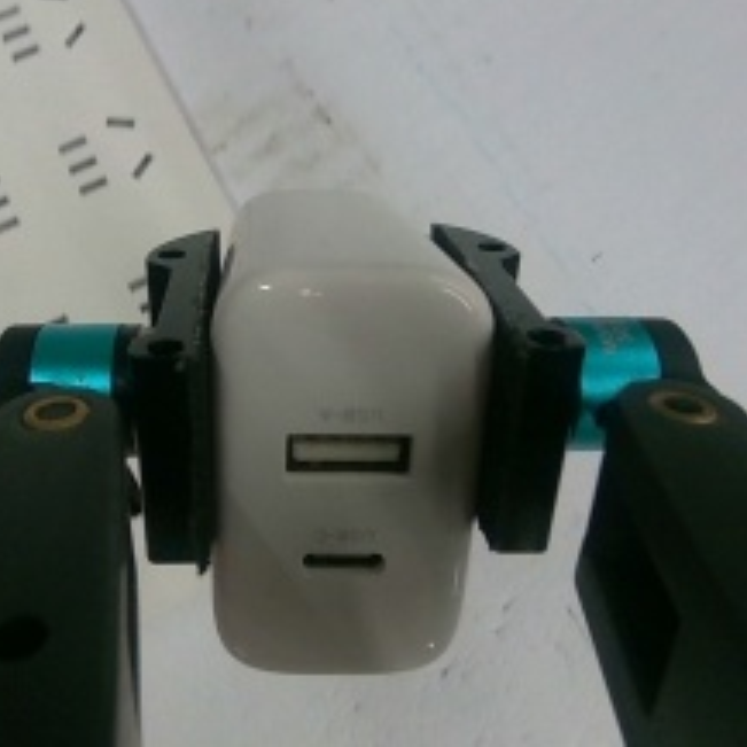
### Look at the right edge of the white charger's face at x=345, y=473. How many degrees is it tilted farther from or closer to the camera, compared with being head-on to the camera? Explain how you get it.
Normal (right, down, forward): x=0.13, y=0.36, z=-0.92
Result: farther from the camera by 6 degrees

